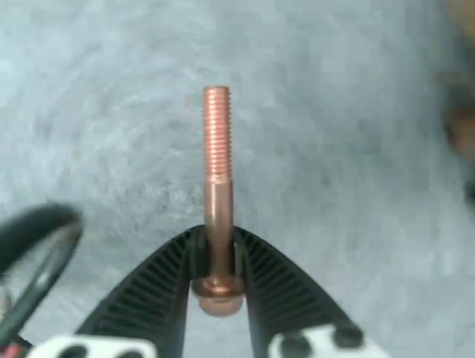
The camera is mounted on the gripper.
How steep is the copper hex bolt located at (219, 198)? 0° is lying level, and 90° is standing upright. 10°
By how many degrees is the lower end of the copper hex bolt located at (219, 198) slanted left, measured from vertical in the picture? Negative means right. -2
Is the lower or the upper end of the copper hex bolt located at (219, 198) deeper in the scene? The lower end
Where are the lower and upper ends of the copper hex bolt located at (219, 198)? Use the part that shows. (222, 315) and (215, 86)
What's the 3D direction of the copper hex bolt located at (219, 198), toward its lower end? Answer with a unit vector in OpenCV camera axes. [0.01, 0.97, 0.25]
